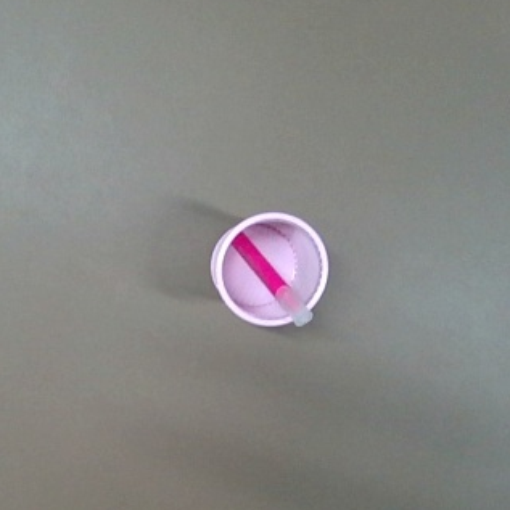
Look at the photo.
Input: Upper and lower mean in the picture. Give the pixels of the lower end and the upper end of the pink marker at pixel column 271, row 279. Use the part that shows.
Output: column 307, row 322 and column 235, row 236
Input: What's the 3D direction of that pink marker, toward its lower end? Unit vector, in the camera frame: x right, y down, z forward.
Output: (0.43, 0.50, -0.75)
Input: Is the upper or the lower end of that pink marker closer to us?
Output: lower
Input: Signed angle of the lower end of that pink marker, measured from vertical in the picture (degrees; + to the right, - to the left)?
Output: 40
